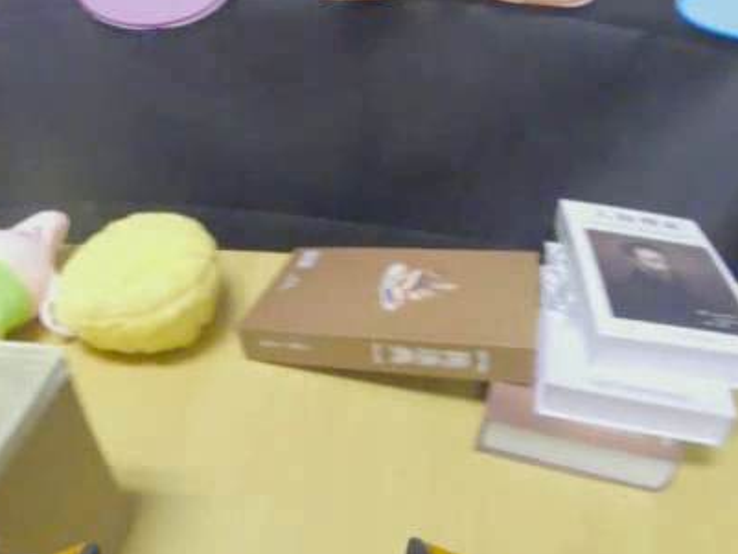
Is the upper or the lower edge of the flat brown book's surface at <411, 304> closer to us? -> lower
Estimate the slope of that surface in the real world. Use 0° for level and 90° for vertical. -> 8 degrees
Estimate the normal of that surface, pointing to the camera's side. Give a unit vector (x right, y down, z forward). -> x=-0.12, y=-0.86, z=-0.50
